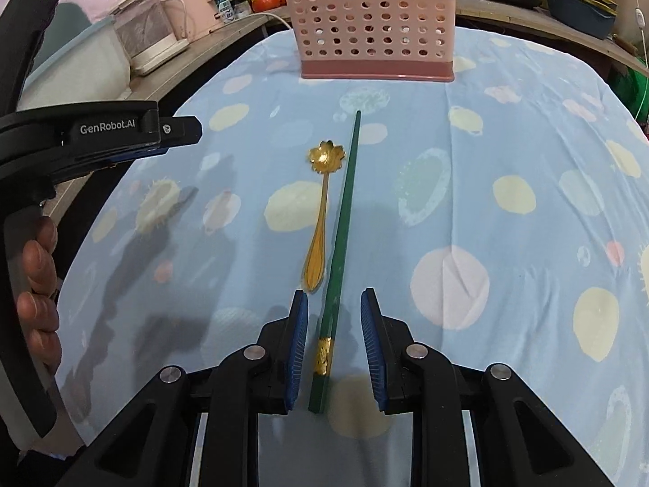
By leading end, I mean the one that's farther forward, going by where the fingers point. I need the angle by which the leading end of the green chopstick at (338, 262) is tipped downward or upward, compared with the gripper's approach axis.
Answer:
41 degrees upward.
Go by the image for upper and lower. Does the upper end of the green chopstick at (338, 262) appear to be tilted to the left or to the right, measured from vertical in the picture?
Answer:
To the right.
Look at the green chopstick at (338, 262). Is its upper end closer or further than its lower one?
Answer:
Further.
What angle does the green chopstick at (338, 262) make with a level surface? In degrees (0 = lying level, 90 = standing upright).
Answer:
2 degrees.
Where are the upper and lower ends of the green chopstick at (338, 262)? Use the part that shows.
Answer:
(358, 110) and (315, 413)
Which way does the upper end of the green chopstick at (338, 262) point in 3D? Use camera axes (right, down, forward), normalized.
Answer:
x=0.15, y=-0.85, z=0.51
